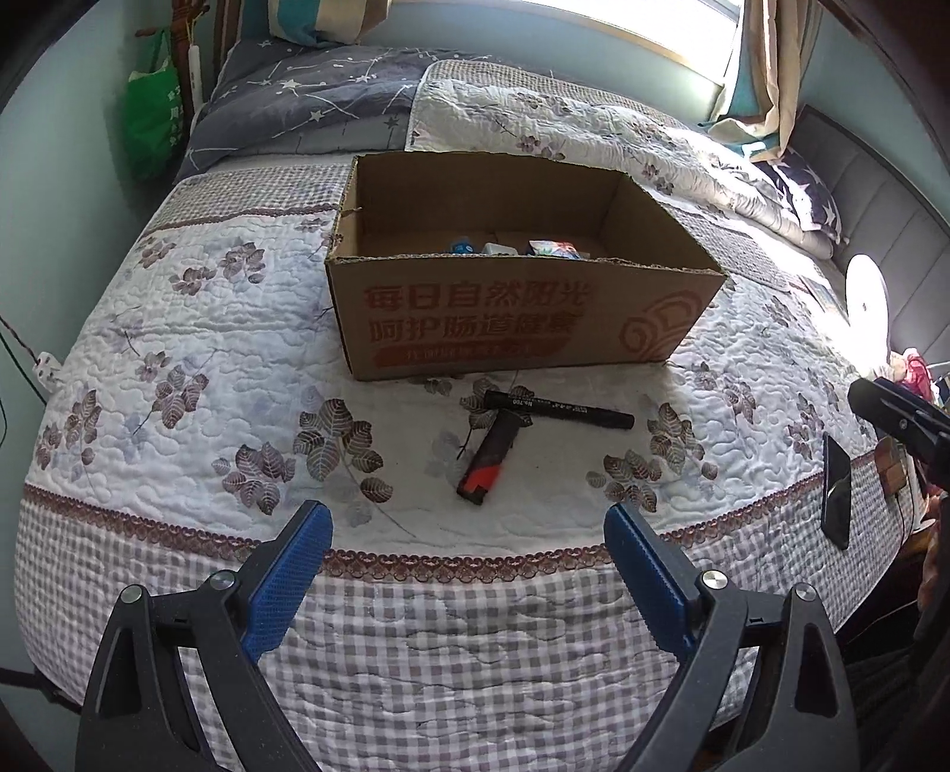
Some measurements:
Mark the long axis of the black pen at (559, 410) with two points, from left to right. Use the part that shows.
(484, 397) and (634, 422)
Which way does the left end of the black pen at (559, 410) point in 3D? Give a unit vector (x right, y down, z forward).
x=-0.98, y=-0.16, z=-0.08
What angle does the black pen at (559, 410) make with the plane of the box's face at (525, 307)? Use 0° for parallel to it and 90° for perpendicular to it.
15 deg
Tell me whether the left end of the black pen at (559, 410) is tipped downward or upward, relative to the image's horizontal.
up
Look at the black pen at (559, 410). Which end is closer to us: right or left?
left
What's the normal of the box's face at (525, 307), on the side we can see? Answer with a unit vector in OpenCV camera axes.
x=0.18, y=0.83, z=-0.53
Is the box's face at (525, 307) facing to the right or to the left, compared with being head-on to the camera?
right
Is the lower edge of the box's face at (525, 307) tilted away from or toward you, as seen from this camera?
away
